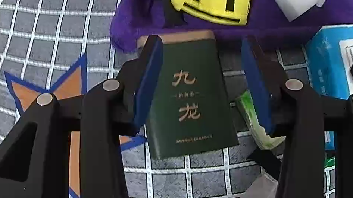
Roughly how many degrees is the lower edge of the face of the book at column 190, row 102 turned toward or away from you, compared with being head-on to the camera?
Toward by 8 deg.
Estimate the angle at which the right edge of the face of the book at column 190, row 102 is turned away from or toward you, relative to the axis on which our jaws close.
Away by 6 deg.
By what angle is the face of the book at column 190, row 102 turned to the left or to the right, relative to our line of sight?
Right by 4 deg.
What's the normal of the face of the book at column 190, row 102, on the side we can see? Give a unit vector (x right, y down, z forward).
(0.02, -0.15, -0.99)
